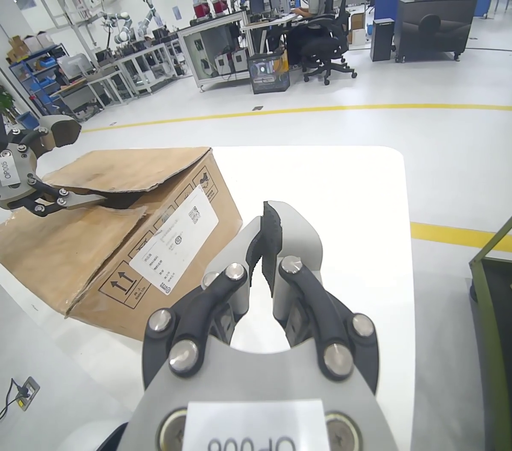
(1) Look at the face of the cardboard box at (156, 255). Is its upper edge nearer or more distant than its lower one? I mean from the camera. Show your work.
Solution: Normal (right, down, forward): [0.88, 0.16, -0.45]
Result: nearer
